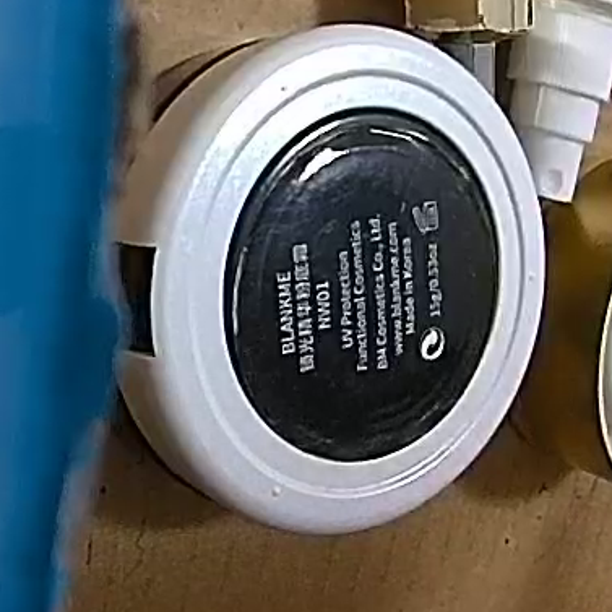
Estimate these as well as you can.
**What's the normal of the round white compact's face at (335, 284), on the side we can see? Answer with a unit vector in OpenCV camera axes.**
(0.54, 0.12, -0.84)

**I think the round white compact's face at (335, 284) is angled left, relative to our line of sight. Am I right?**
no

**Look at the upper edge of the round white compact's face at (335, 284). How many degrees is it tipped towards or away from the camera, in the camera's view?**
7° towards the camera

